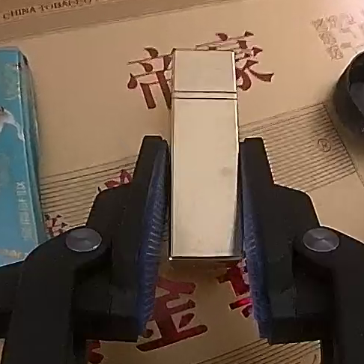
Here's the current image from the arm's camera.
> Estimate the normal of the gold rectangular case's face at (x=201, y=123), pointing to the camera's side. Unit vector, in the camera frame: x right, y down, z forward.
[0.02, -0.35, -0.94]
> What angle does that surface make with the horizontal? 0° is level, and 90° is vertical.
5°
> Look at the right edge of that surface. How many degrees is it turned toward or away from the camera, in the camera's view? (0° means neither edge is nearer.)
away from the camera by 4°
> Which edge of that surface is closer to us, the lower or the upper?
the lower edge
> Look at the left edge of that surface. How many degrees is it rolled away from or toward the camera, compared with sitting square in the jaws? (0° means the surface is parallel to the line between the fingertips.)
toward the camera by 3°
